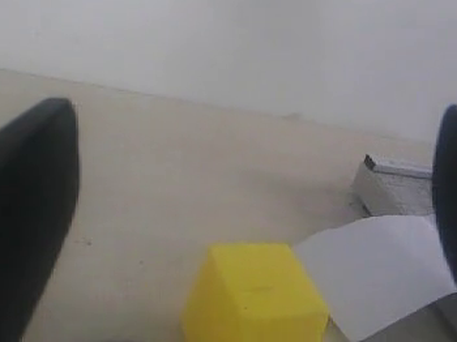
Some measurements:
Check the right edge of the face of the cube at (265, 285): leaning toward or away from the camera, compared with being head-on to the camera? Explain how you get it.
Normal (right, down, forward): x=0.30, y=-0.82, z=-0.49
Result: Away from the camera.
